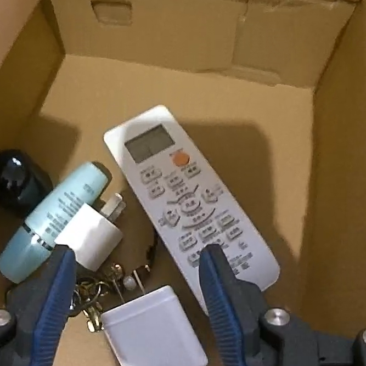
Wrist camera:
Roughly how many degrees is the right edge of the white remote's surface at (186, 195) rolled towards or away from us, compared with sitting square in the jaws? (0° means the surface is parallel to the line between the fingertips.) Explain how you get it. Normal (right, down, forward): [-0.06, -0.45, -0.89]
Line between the fingertips: [0.99, 0.00, 0.13]
Result: 10 deg towards us
